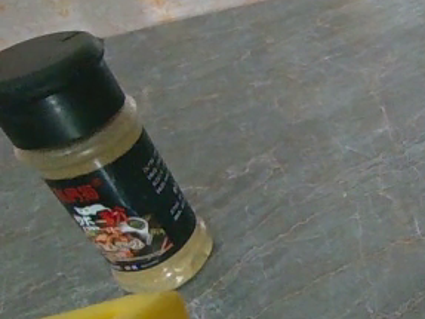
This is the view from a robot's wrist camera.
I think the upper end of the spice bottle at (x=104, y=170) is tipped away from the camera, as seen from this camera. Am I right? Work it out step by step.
Ends: upper (x=17, y=43); lower (x=183, y=284)
Axis, lower to upper (right, down, forward): x=-0.39, y=-0.76, z=-0.52
Result: No

